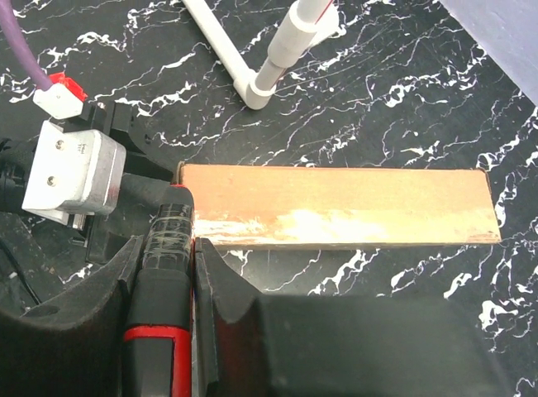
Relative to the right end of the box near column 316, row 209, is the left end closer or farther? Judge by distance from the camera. Closer
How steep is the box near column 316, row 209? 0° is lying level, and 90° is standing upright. 0 deg
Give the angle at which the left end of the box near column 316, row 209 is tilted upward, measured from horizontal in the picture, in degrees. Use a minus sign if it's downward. 0
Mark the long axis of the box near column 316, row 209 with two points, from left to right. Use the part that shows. column 175, row 208 and column 500, row 210
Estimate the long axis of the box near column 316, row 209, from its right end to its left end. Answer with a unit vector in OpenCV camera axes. [-0.95, -0.01, -0.31]
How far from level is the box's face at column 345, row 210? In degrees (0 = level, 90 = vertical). 2 deg
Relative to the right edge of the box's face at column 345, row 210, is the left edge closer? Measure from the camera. Yes
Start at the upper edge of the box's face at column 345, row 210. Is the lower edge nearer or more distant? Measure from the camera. Nearer
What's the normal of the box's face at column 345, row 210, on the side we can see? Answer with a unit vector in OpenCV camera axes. [0.30, -0.25, -0.92]
